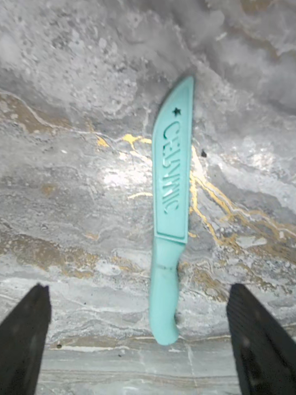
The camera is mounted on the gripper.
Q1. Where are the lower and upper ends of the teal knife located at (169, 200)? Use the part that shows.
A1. (163, 345) and (175, 76)

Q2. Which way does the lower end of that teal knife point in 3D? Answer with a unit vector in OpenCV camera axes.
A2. x=-0.01, y=0.84, z=0.55

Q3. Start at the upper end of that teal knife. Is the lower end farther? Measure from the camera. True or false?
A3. True

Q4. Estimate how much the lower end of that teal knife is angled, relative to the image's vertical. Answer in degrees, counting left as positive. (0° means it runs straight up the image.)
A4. 3

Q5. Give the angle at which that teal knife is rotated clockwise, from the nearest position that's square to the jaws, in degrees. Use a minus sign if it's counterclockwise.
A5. 0

